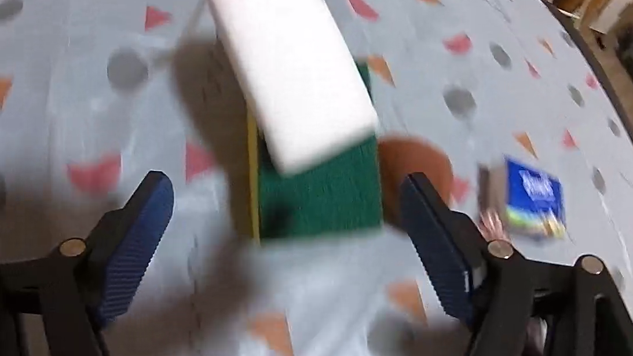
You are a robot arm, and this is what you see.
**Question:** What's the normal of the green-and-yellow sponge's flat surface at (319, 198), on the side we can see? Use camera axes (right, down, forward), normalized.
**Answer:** x=0.32, y=0.01, z=-0.95

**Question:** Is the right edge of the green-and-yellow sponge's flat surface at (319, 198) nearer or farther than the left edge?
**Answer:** Farther.

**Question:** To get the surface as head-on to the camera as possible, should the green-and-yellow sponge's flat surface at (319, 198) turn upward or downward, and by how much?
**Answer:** Turn it 4 deg up.

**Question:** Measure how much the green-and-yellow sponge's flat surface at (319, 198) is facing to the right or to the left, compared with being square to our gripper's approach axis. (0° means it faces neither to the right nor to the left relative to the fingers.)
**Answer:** 15 deg right.

